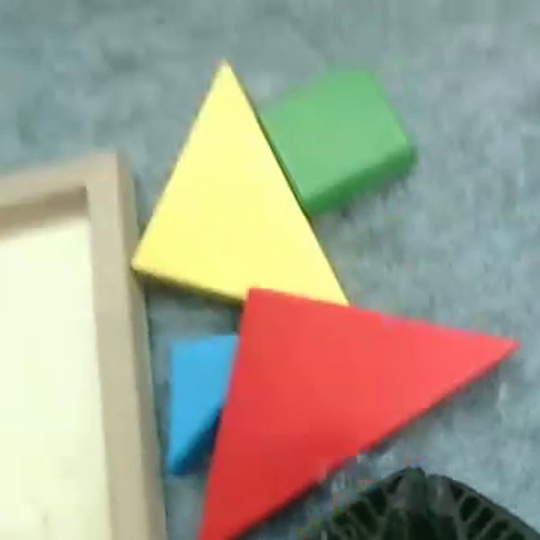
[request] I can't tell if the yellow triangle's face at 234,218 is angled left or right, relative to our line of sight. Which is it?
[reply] Left
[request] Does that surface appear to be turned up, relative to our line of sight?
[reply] Yes
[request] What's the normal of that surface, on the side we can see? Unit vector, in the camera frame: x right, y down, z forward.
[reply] (-0.34, -0.41, -0.85)
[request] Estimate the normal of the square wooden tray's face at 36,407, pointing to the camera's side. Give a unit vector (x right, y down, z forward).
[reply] (-0.33, -0.40, -0.85)
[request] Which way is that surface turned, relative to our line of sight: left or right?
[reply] Left
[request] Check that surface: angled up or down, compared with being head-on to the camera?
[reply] Up
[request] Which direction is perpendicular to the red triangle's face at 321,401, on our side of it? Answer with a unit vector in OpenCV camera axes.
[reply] (-0.23, -0.18, -0.96)
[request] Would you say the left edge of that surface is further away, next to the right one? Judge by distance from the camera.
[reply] Yes
